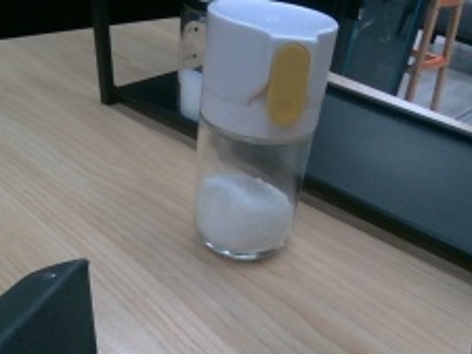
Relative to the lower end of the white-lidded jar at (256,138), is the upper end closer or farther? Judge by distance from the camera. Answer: Closer
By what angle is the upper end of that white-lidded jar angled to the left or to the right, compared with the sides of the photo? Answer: 10 degrees to the right
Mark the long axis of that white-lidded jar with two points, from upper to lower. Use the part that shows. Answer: (279,2) and (235,258)
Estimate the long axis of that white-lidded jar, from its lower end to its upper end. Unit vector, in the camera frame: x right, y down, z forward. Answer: (0.12, -0.80, -0.60)
